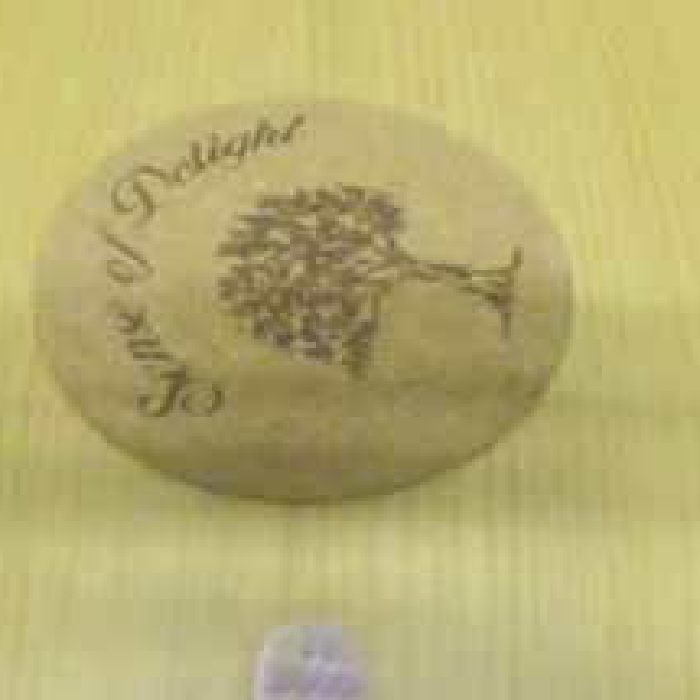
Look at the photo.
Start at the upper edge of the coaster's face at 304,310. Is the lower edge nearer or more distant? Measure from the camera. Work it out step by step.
Normal (right, down, forward): x=0.07, y=-0.52, z=-0.85
Result: nearer
